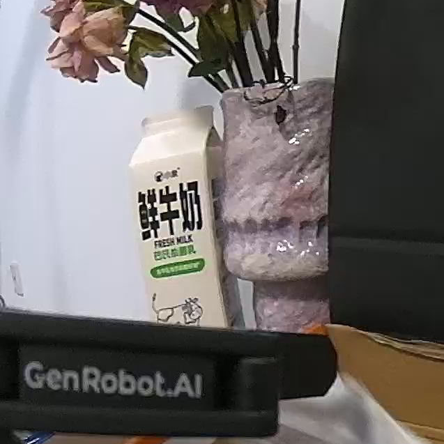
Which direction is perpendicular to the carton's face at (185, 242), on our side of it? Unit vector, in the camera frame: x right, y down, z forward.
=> (-0.23, 0.13, -0.96)
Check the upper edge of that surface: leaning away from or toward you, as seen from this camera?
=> Toward me
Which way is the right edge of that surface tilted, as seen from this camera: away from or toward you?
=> Toward me
